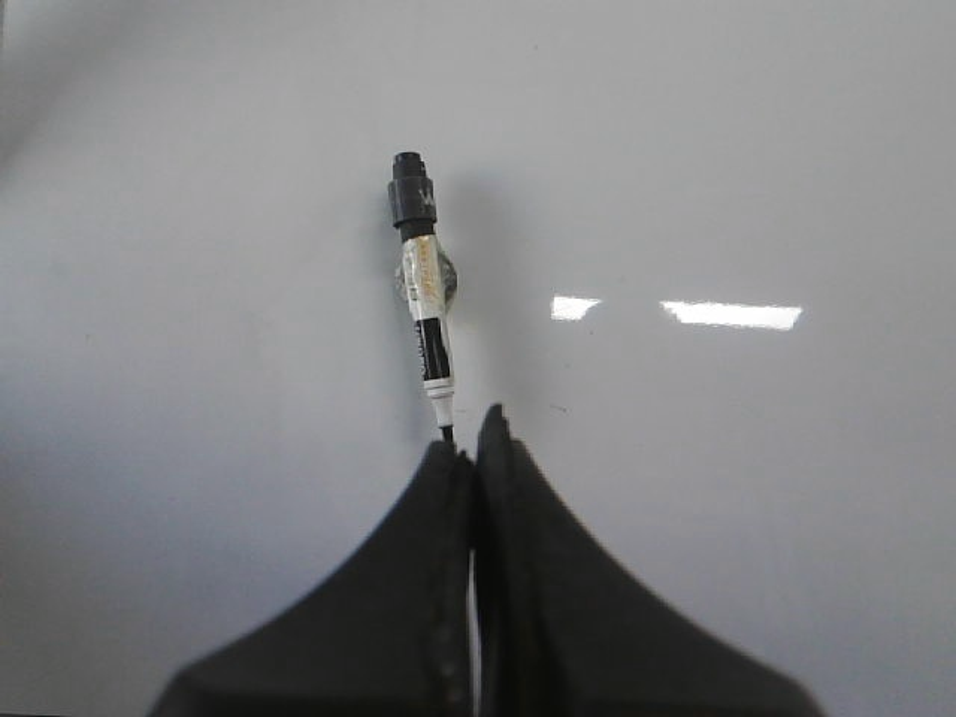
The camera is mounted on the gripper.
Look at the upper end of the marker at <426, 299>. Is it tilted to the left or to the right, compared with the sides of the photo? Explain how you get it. Ends: upper <403, 153>; lower <449, 442>
Result: to the left
